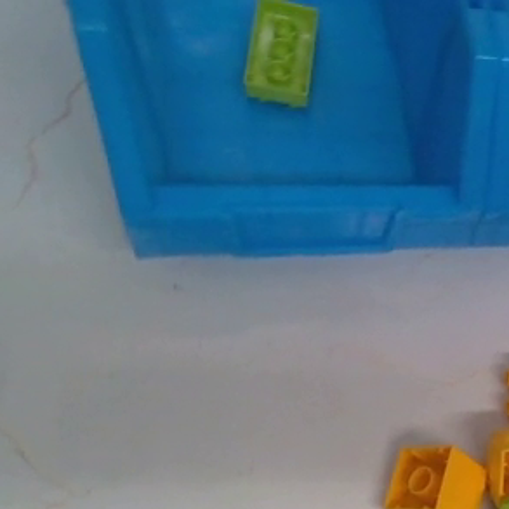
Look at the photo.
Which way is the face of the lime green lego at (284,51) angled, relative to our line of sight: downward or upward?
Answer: upward
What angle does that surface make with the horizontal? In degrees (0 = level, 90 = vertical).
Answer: 4°
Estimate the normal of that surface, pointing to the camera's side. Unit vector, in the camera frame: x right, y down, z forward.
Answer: [-0.07, -0.49, -0.87]
